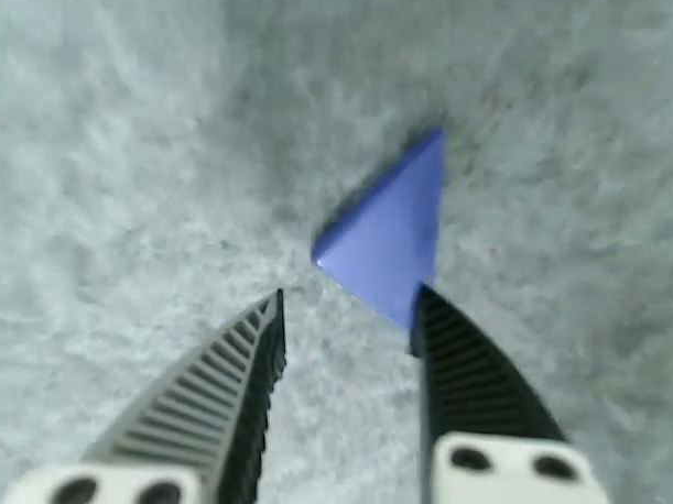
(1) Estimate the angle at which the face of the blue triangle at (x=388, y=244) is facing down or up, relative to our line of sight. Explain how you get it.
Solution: Normal (right, down, forward): [0.13, 0.45, -0.88]
Result: Down by 27 degrees.
